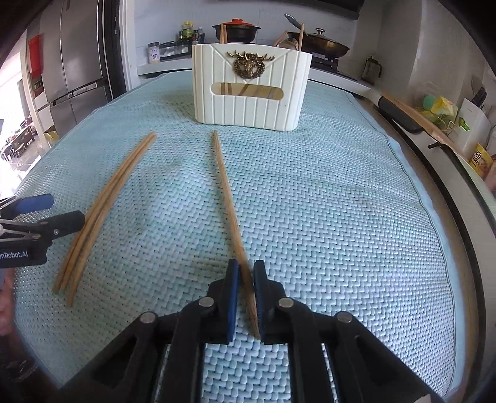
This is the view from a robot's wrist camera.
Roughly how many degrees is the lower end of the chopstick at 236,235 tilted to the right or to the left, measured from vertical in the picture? right by 13°
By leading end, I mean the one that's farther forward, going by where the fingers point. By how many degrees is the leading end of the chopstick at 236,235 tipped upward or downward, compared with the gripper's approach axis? up by 38°
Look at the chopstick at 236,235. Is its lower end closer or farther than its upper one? closer
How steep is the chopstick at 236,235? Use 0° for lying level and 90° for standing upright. 0°
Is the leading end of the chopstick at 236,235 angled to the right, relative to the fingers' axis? no
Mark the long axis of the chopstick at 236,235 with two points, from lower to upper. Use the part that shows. 260,338 and 214,130
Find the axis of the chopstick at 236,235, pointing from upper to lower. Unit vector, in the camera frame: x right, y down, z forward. (0.22, 0.73, -0.64)
